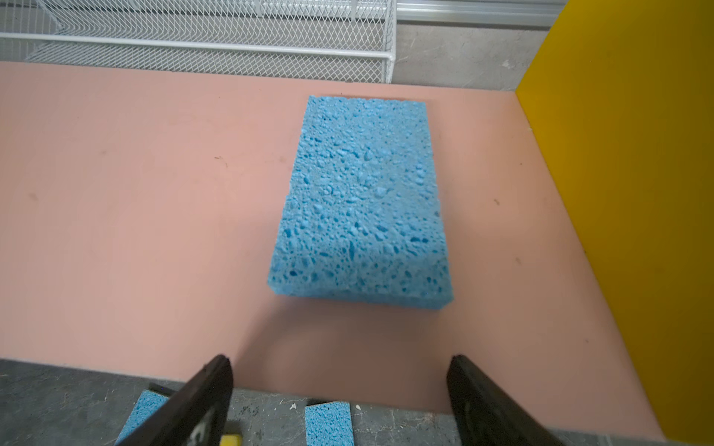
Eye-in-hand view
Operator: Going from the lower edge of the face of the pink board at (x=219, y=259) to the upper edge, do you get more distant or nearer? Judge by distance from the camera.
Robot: More distant
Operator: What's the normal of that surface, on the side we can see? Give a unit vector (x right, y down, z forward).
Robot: [0.05, -0.53, -0.84]
